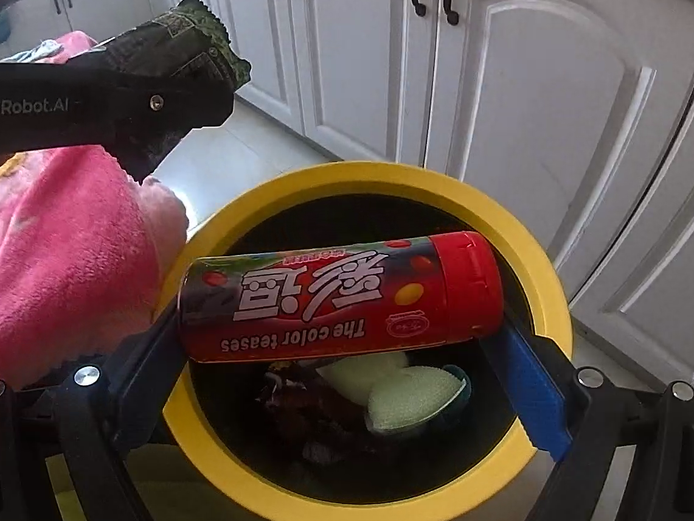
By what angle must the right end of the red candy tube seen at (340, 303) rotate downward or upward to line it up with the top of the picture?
Turn it down by 6°
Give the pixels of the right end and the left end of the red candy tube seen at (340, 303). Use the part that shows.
(500, 278) and (178, 315)
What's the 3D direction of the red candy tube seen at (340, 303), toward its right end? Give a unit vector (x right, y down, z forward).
x=0.99, y=-0.12, z=0.01
